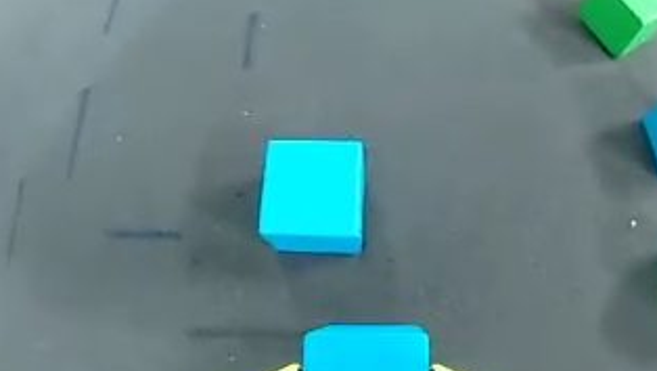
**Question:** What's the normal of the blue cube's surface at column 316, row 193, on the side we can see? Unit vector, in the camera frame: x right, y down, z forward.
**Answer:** [-0.09, -0.30, -0.95]

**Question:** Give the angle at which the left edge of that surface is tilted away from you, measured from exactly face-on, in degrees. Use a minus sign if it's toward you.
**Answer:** 7

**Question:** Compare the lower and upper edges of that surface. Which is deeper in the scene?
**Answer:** Upper

